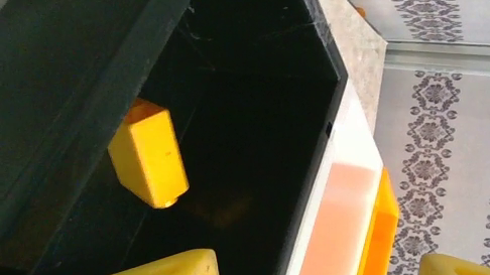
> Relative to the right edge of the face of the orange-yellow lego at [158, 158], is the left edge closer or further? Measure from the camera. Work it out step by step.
Normal (right, down, forward): (0.79, 0.14, -0.59)
Result: closer
